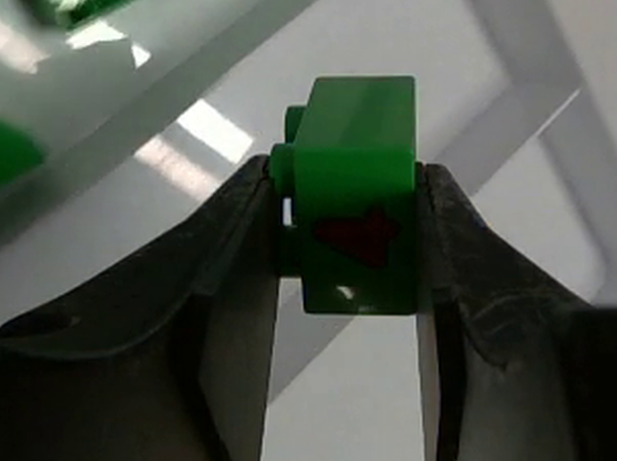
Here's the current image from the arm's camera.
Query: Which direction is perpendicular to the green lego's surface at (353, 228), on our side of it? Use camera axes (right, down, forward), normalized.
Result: (-0.15, 0.43, -0.89)
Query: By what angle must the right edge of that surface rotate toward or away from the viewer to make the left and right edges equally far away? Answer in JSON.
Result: {"turn": "away", "degrees": 6}
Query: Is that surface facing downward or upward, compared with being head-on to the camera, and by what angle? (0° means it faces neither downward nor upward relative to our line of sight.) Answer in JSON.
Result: {"direction": "down", "degrees": 26}
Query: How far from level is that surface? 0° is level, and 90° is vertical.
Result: 39°
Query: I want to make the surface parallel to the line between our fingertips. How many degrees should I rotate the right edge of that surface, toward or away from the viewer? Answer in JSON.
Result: {"turn": "away", "degrees": 4}
